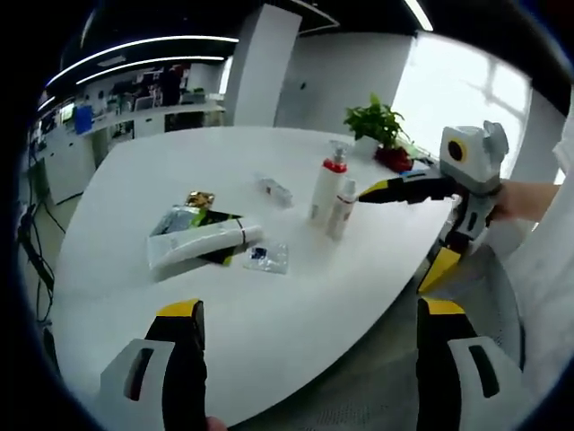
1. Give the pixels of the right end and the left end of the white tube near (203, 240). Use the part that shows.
(260, 226) and (146, 255)
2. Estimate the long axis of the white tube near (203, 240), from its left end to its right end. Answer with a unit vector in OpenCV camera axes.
(0.84, -0.19, 0.50)
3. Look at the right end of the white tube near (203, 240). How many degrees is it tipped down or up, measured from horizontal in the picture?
14 degrees up
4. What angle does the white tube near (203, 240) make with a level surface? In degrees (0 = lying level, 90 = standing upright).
1 degree
